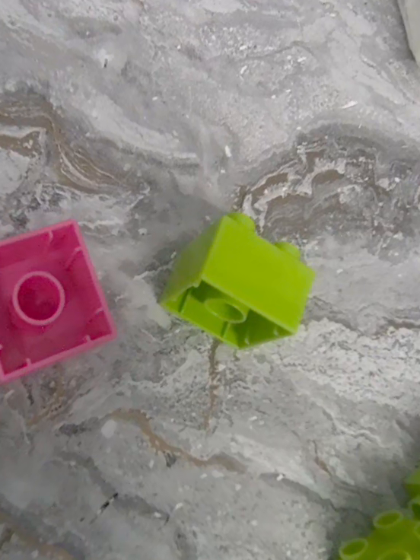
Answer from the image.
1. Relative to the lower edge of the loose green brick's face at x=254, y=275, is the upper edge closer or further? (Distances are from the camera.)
further
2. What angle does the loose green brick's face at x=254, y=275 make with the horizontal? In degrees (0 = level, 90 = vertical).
0 deg
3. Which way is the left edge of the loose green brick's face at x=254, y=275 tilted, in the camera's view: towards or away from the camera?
towards
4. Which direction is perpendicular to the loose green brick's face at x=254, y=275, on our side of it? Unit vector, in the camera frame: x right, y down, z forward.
x=0.43, y=-0.27, z=-0.86
